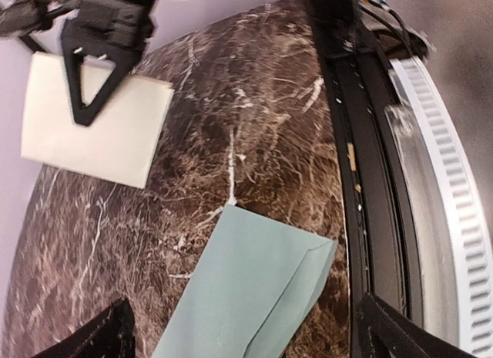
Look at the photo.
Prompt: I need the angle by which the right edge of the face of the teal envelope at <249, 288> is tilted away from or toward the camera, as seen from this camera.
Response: 21 degrees toward

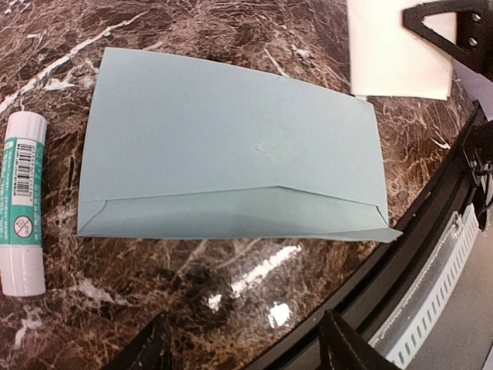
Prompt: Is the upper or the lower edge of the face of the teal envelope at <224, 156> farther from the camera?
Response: Upper

